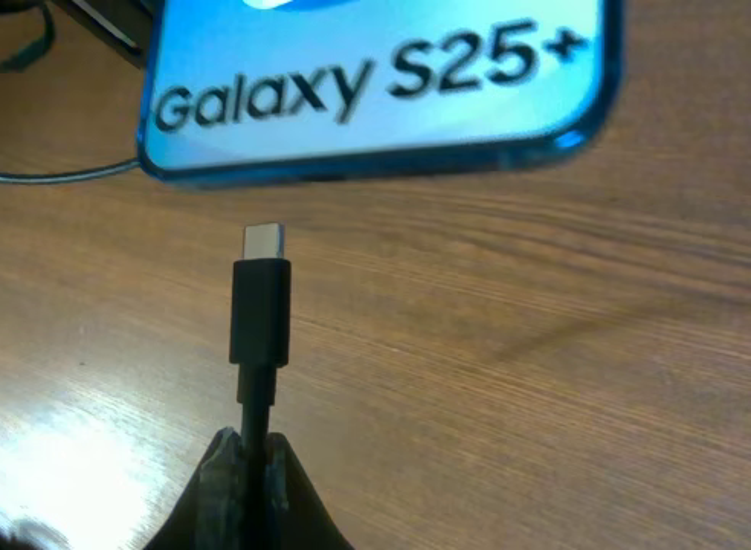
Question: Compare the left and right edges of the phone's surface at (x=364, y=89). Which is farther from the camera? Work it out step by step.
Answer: Normal (right, down, forward): (-0.24, -0.15, -0.96)
Result: The left edge

